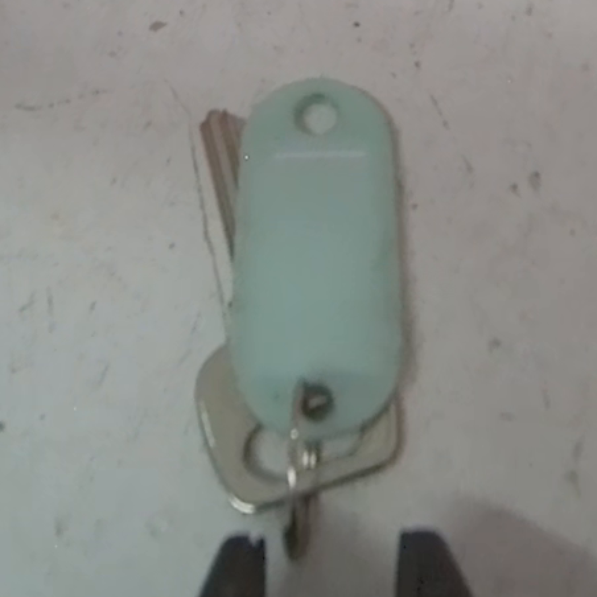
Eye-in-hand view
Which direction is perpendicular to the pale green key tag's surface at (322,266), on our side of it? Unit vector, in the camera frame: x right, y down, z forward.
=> (-0.11, -0.34, -0.93)
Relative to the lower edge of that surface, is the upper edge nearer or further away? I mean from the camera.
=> further away
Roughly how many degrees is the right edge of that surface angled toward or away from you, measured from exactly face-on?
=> 5° toward
